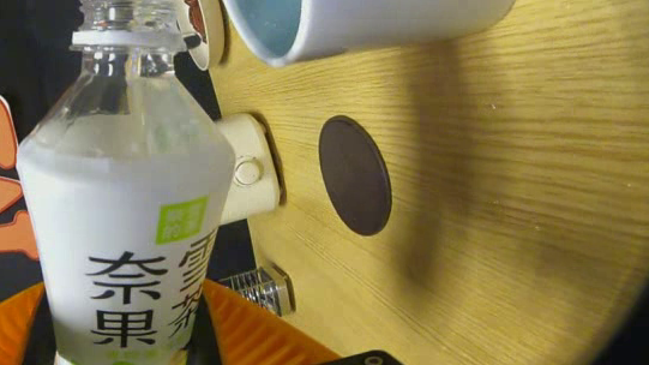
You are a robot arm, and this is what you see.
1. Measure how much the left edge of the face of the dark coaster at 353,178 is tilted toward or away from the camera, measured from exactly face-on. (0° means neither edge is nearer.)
Away by 61 degrees.
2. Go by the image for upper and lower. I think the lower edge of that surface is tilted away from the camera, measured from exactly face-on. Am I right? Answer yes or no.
Yes.
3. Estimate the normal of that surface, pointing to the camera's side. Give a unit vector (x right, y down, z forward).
(-0.87, 0.26, -0.41)
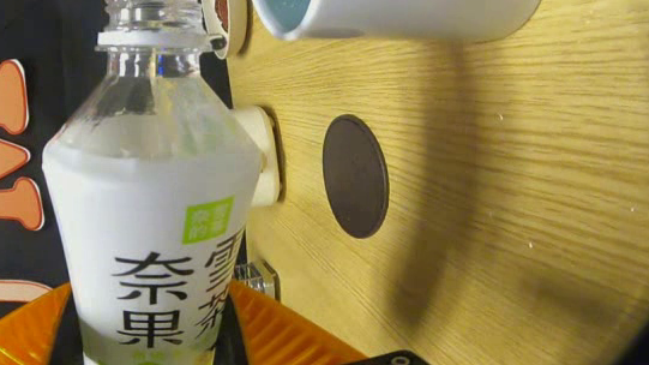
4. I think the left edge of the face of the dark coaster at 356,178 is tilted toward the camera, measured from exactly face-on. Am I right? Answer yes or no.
No.
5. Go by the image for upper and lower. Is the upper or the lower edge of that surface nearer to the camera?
Upper.
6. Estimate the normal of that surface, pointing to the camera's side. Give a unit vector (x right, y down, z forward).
(-0.90, 0.15, -0.40)
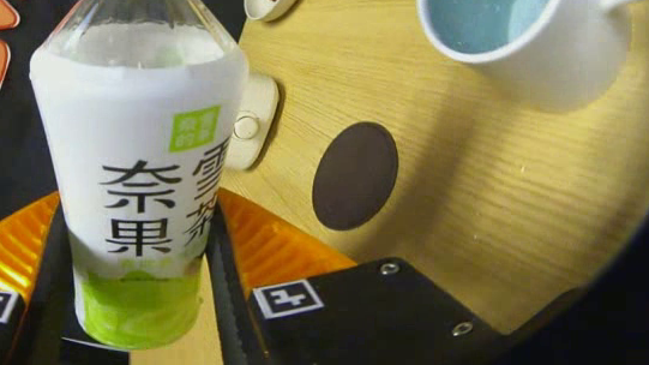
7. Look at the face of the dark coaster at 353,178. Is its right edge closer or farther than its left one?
Closer.
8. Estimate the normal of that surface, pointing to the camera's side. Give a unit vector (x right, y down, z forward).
(-0.76, -0.21, -0.61)
